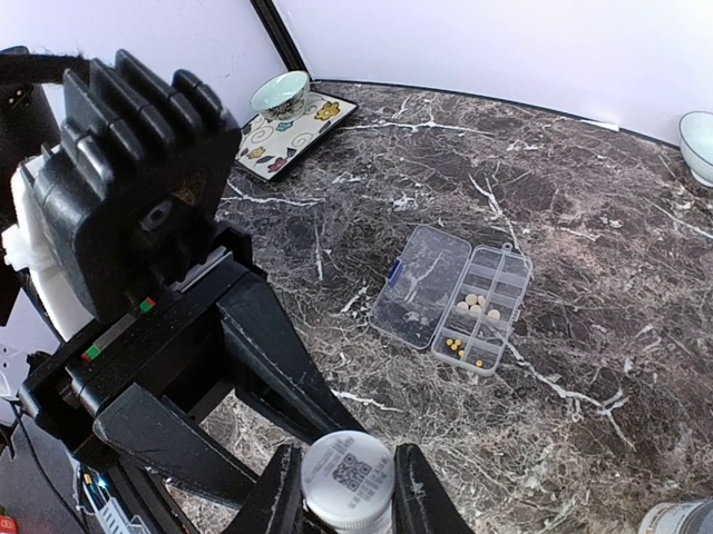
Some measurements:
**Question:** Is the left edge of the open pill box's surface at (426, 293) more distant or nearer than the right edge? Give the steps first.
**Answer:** Normal (right, down, forward): x=-0.36, y=-0.49, z=-0.79
Result: More distant.

